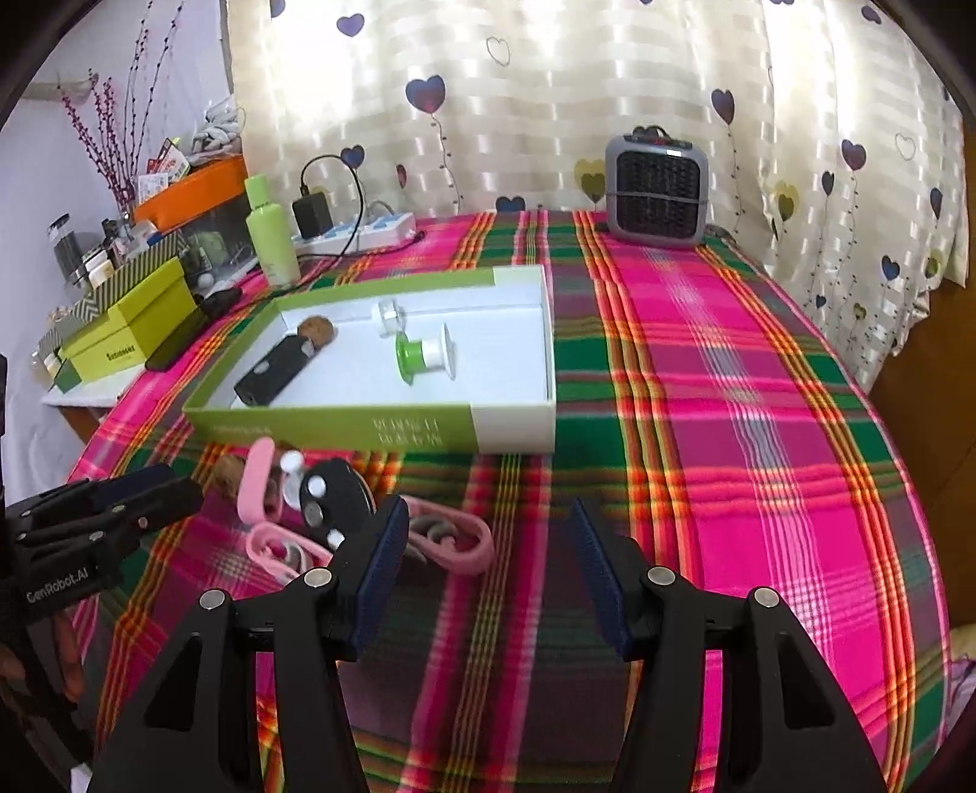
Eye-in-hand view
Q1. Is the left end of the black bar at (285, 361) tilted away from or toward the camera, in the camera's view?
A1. Toward

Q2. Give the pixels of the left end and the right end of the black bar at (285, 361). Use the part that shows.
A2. (243, 404) and (329, 319)

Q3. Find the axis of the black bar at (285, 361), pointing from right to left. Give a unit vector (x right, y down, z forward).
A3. (-0.35, 0.66, -0.67)

